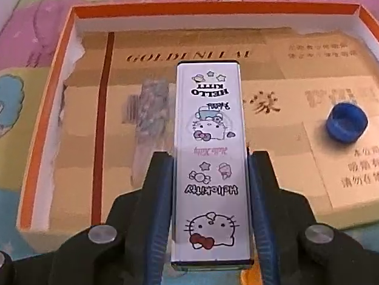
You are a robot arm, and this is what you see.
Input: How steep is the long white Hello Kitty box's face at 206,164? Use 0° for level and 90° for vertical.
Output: 14°
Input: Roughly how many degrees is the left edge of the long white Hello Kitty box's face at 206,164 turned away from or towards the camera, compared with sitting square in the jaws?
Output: Towards the camera by 1°
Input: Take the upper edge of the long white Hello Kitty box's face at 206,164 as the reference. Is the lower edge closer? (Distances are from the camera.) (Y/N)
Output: Y
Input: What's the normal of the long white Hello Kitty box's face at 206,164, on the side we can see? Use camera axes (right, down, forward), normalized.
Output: x=-0.01, y=-0.44, z=-0.90
